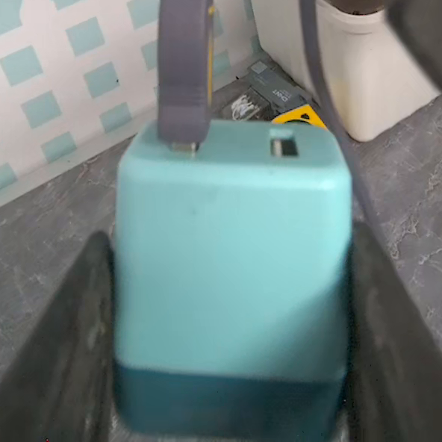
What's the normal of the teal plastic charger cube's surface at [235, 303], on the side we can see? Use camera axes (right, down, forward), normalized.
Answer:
(-0.06, 0.40, -0.91)
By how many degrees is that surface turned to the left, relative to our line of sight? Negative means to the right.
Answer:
2
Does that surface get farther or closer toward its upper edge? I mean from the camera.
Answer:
Closer
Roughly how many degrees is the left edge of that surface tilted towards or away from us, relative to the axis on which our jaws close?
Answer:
3° away from us
